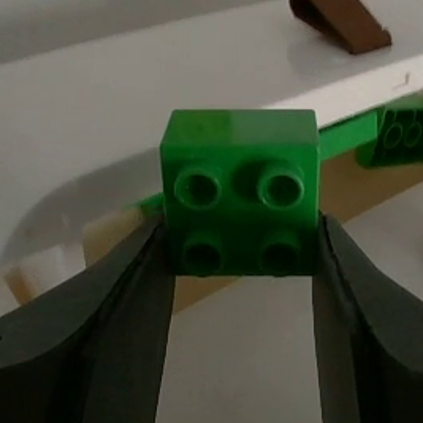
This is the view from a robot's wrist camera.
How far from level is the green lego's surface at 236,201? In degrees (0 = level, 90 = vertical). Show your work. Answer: Normal (right, down, forward): (-0.09, 0.45, -0.89)
Up: (0.57, 0.49, -0.66)
Result: 41°
